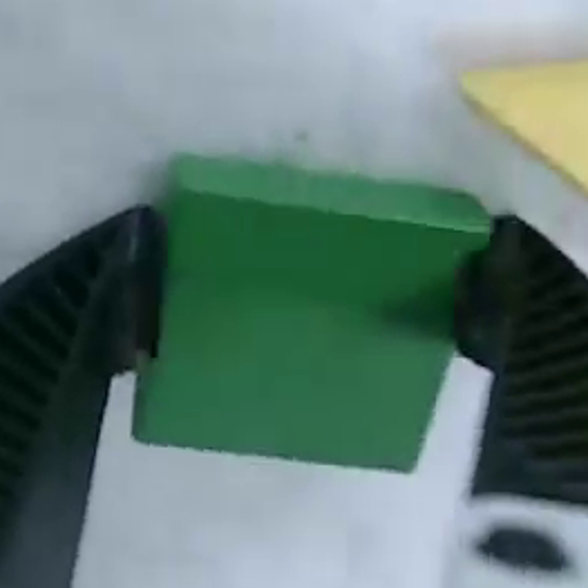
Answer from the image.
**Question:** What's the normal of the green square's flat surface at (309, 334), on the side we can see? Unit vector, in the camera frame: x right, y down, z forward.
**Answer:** [0.00, 0.62, -0.79]

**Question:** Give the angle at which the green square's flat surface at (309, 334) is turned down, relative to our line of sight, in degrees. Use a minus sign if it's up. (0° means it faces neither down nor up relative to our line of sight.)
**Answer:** 40

